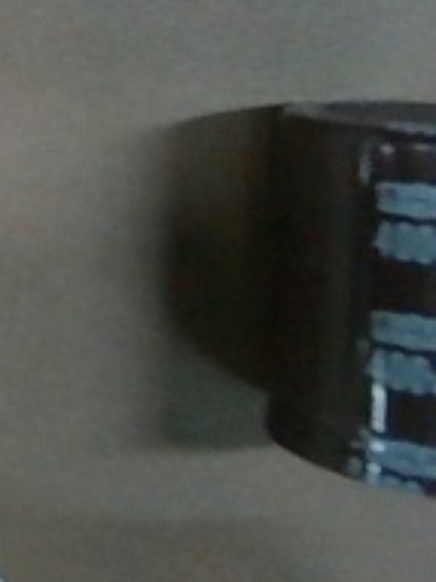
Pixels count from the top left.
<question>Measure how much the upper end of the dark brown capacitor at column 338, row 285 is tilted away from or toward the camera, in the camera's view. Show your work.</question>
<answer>Ends: upper column 335, row 101; lower column 343, row 478
Axis, lower to upper (right, down, forward): [0.04, -0.98, -0.18]
Result: toward by 10 deg</answer>
